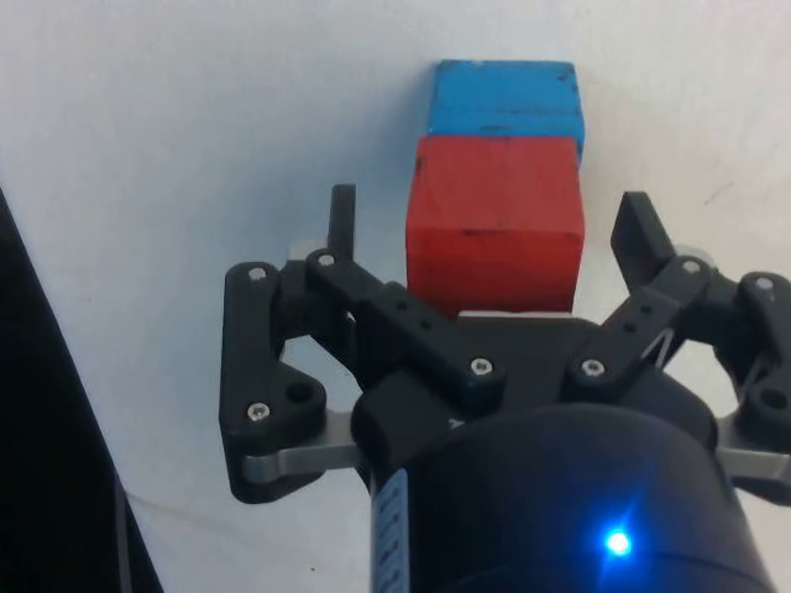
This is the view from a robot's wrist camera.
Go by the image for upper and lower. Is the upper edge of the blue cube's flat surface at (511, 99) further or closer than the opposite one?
Further.

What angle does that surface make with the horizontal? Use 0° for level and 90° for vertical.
89°.

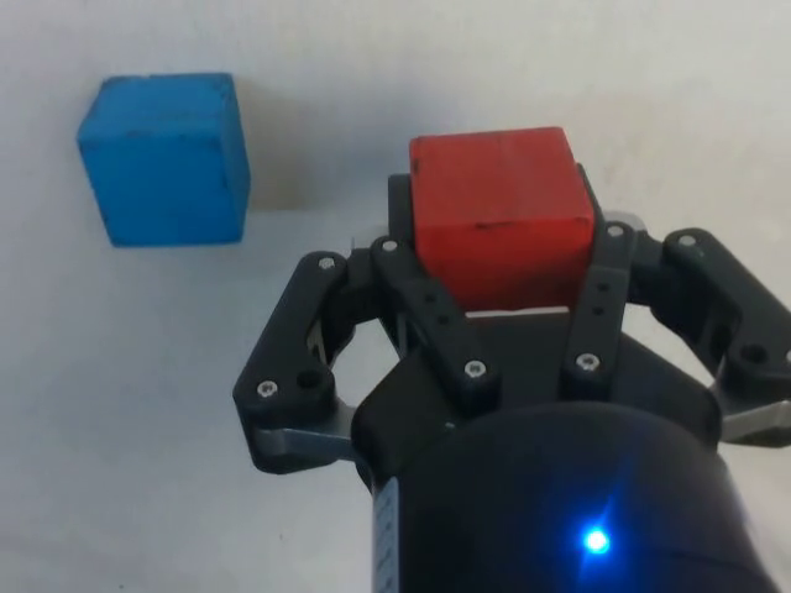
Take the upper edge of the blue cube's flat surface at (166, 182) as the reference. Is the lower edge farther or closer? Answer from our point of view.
Farther.

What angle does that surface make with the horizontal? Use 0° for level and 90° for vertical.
1°.

